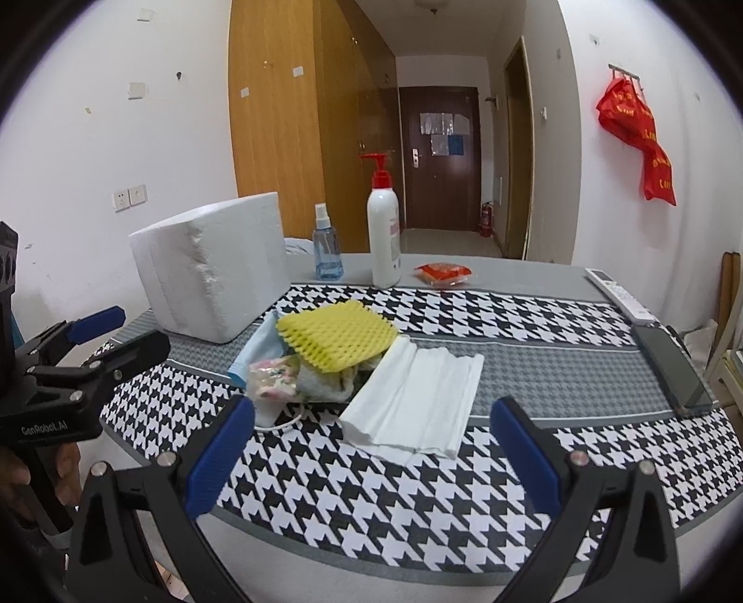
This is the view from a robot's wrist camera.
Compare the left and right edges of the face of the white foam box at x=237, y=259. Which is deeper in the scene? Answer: Right
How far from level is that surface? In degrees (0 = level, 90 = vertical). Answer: 90 deg
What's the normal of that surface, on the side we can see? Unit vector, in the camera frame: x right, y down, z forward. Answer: (0.95, 0.08, -0.29)
